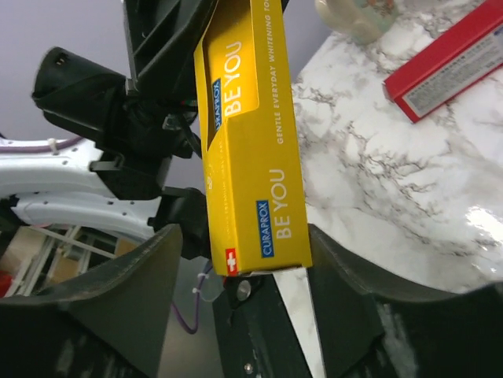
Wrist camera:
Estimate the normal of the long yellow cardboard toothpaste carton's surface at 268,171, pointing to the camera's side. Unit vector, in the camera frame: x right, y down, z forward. x=0.20, y=-0.20, z=-0.96
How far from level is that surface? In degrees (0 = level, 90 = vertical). 65°
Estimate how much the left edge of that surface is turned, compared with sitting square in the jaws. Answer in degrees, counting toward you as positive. 12
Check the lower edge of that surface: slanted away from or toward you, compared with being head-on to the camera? toward me
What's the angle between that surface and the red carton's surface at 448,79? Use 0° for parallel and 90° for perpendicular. 58°
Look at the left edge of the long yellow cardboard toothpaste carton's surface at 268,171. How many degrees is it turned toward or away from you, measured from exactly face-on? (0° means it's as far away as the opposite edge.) 15° toward me
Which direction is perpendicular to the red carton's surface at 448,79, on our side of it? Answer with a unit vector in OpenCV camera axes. x=-0.04, y=0.71, z=-0.70
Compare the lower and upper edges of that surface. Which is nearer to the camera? the upper edge
